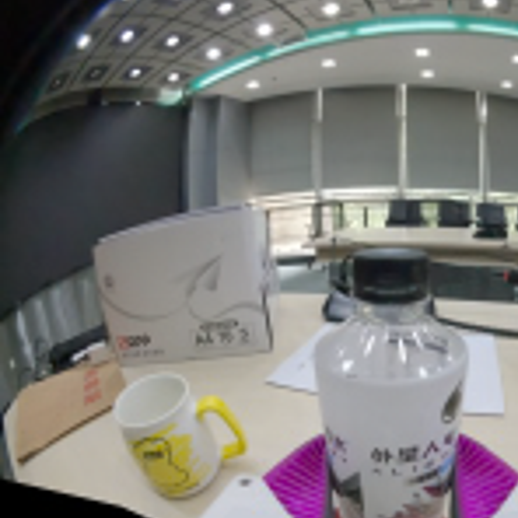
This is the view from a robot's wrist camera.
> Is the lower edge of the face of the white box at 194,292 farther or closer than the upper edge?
farther
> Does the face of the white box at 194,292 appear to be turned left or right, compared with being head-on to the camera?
left
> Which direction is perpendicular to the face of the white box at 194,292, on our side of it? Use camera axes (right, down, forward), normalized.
x=-0.13, y=0.21, z=-0.97
